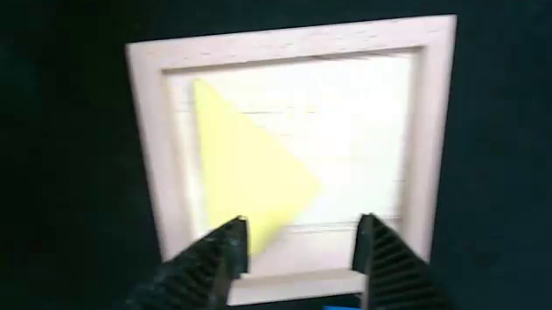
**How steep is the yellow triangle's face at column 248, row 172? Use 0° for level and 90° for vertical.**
1°

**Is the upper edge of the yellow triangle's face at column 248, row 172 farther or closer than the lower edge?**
closer

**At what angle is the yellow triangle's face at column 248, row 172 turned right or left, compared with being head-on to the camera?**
5° right

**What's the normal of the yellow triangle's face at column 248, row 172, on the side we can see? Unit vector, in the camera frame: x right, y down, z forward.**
x=0.14, y=0.30, z=-0.94

